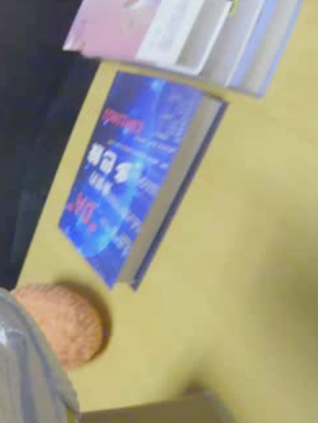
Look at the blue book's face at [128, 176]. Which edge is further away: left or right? left
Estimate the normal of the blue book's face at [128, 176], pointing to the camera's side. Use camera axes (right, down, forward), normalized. [-0.73, -0.17, -0.66]
